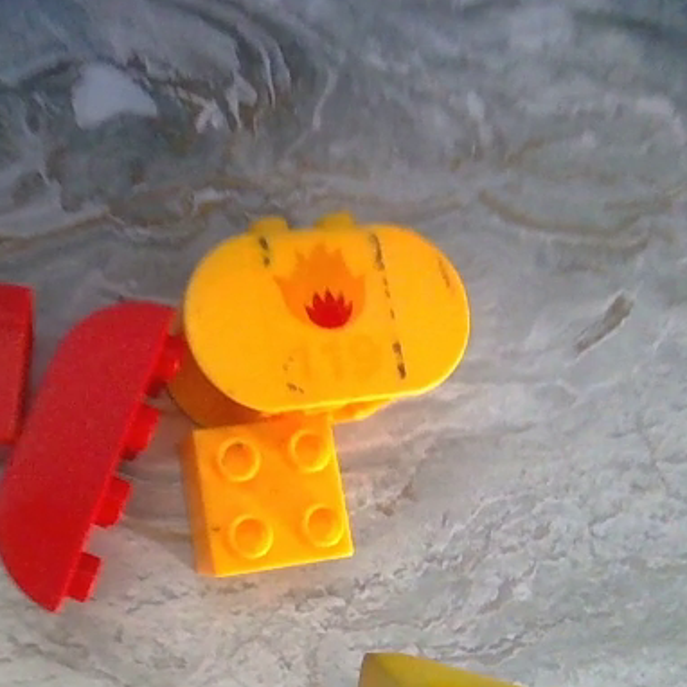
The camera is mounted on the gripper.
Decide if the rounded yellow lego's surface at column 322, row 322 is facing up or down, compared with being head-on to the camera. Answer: up
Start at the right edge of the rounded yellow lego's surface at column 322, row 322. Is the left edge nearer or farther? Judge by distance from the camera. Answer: nearer
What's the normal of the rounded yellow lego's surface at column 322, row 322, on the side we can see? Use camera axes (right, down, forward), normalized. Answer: [0.38, -0.28, -0.88]
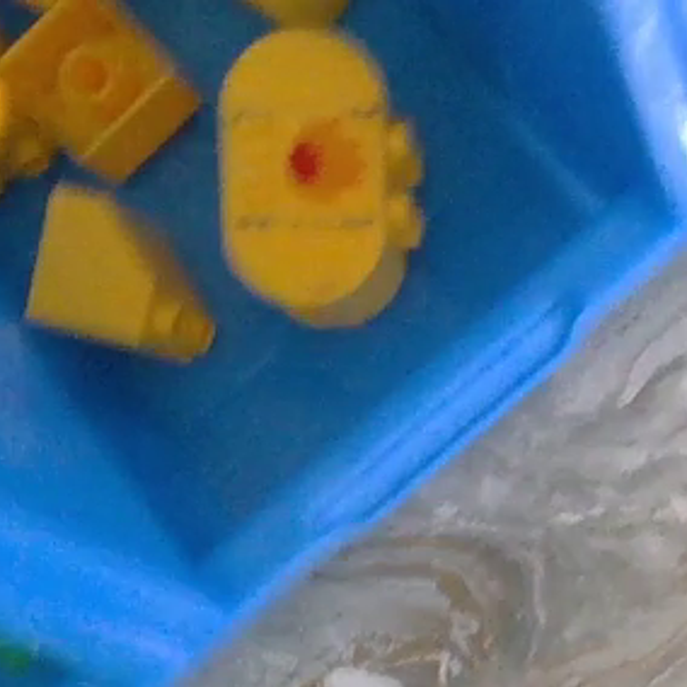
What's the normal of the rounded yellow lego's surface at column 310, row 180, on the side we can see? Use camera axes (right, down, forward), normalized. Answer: [-0.20, -0.14, -0.97]
